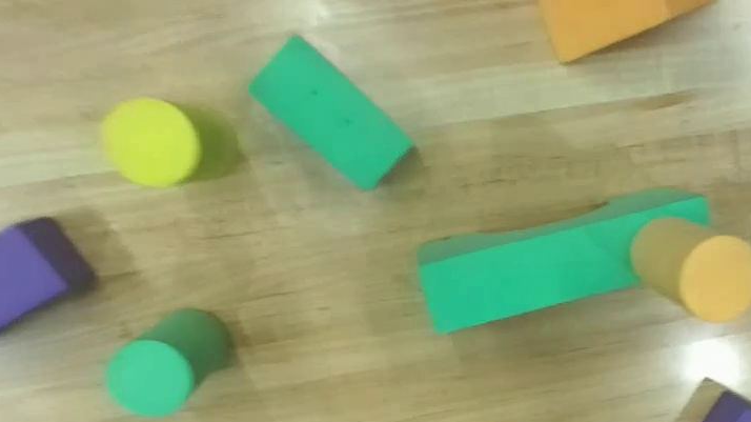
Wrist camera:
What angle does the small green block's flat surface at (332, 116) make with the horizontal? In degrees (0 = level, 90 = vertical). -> 1 degree.
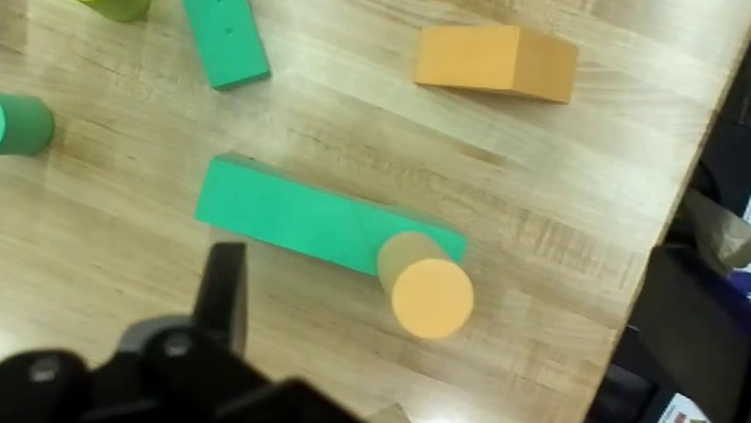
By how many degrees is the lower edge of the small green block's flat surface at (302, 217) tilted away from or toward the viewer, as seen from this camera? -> Away by 4 degrees.
